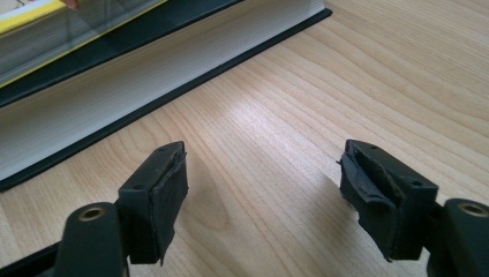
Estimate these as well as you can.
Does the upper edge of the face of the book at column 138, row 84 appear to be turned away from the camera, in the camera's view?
no

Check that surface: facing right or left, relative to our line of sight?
right

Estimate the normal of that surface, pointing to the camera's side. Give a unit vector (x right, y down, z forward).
[0.59, 0.61, -0.53]

